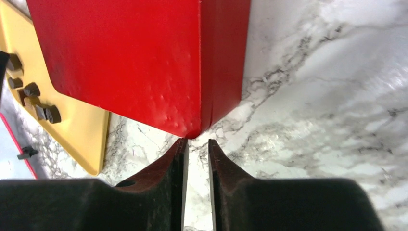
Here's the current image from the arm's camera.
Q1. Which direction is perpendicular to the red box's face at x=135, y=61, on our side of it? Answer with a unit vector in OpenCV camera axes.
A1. (-0.53, 0.33, -0.78)

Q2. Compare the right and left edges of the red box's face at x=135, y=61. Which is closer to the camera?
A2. right

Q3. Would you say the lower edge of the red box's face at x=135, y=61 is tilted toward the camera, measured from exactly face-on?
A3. no

